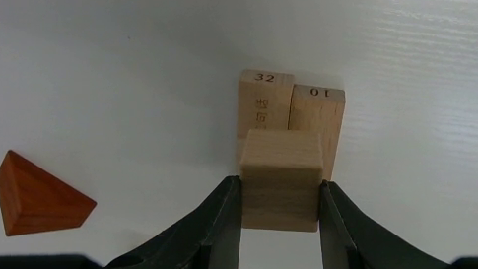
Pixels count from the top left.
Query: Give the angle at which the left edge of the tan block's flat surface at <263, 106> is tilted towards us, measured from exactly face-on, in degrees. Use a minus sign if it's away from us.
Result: -11
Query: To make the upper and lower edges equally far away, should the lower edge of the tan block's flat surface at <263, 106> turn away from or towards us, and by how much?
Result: Turn it towards us by 27°
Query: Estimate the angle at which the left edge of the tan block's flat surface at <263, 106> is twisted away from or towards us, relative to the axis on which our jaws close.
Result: Away by 7°
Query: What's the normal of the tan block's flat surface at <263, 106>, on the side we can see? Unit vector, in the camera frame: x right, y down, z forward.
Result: (-0.22, 0.51, -0.84)
